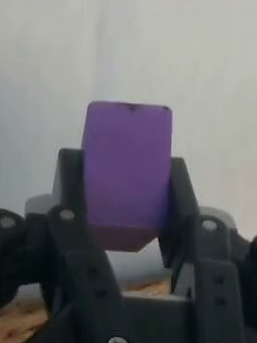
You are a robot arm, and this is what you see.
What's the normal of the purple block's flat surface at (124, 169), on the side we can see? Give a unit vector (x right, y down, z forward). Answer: [0.17, -0.33, -0.93]
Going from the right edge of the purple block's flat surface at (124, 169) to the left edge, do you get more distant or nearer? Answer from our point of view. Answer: Nearer.
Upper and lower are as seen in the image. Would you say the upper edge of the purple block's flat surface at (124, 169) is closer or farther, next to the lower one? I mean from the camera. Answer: Farther.
